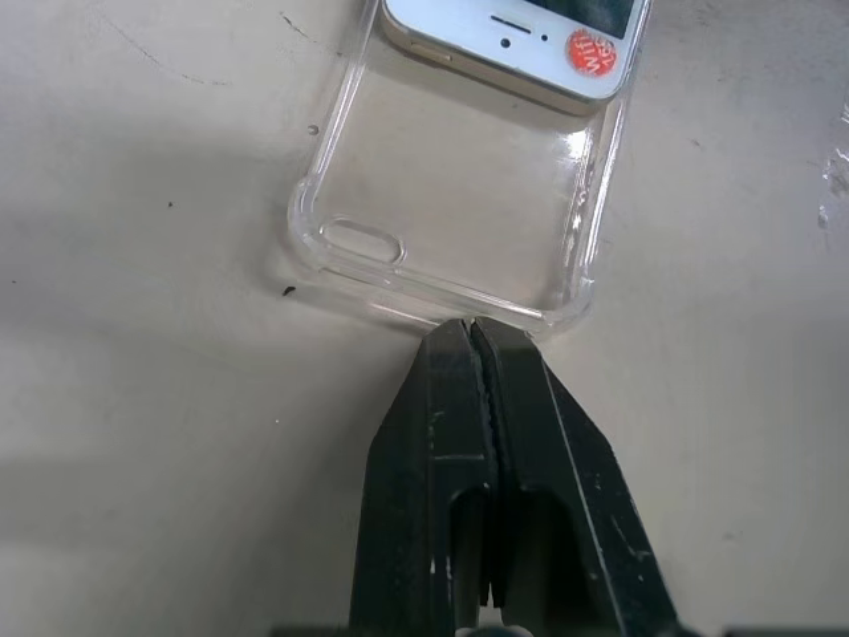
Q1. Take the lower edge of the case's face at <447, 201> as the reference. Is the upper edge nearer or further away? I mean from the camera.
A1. further away

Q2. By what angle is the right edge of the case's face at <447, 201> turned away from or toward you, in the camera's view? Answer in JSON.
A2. {"direction": "away", "degrees": 13}

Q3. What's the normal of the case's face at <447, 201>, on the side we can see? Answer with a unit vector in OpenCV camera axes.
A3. x=0.17, y=-0.17, z=-0.97

